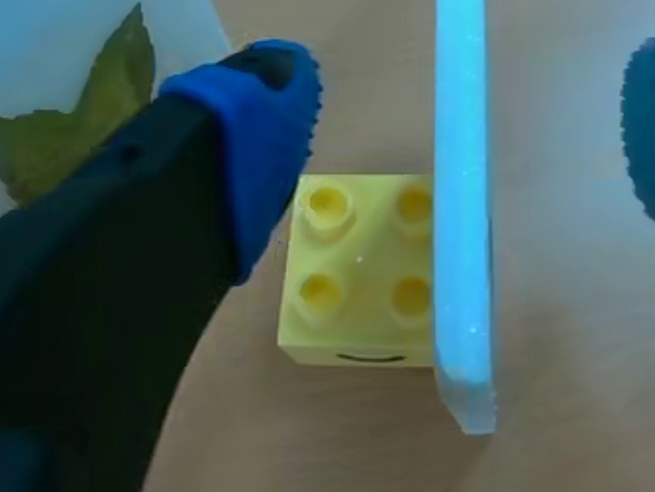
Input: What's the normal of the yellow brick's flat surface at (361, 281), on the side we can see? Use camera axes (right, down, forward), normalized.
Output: (-0.18, -0.26, -0.95)
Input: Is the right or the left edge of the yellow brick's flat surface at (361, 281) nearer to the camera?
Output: Right.
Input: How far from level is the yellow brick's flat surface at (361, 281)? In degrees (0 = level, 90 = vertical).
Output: 3 degrees.
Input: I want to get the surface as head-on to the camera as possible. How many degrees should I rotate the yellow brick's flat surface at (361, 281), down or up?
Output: Turn it down by 12 degrees.
